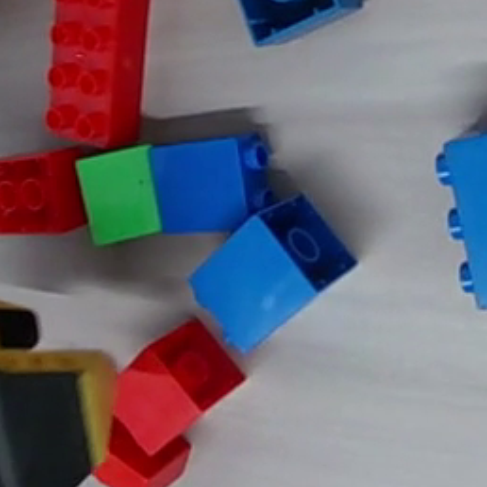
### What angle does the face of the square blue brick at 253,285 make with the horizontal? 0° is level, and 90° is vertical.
3°

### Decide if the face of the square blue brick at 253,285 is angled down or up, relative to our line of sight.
down

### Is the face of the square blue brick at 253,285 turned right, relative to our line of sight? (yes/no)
no

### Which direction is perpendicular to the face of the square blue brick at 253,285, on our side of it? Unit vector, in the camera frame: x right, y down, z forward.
(-0.54, 0.22, -0.81)

